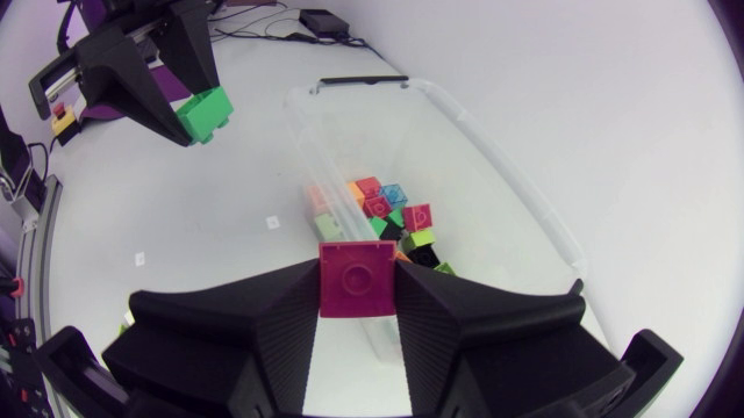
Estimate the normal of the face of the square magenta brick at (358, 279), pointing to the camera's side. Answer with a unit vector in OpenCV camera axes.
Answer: x=0.06, y=-0.14, z=-0.99
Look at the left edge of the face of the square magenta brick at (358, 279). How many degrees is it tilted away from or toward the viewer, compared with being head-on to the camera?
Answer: Toward the viewer by 1°
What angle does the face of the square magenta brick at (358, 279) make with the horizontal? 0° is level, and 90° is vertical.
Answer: 29°
